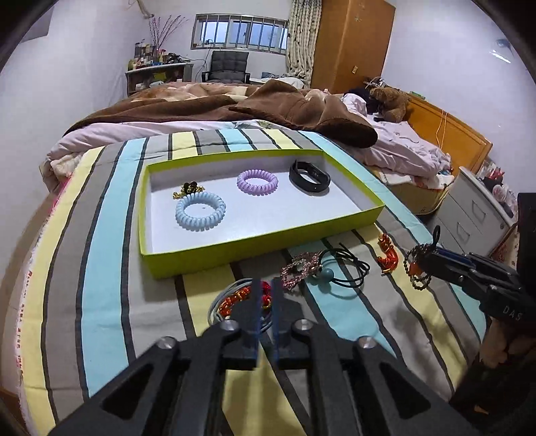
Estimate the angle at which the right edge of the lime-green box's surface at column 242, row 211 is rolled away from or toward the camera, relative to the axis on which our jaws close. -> 8° away
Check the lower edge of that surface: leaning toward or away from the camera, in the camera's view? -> Toward
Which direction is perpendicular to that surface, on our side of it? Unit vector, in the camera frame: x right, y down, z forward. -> [0.16, -0.72, -0.67]
